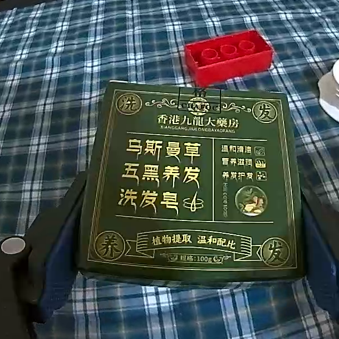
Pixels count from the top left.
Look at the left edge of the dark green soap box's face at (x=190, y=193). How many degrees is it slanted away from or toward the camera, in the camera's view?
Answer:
Toward the camera by 4°.
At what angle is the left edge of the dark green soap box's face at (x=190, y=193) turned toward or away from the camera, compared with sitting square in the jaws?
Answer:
Toward the camera by 3°.
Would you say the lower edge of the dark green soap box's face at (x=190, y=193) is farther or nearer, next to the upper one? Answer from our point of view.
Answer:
Nearer.
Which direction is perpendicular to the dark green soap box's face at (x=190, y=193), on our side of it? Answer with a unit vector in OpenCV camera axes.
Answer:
x=0.01, y=-0.39, z=-0.92
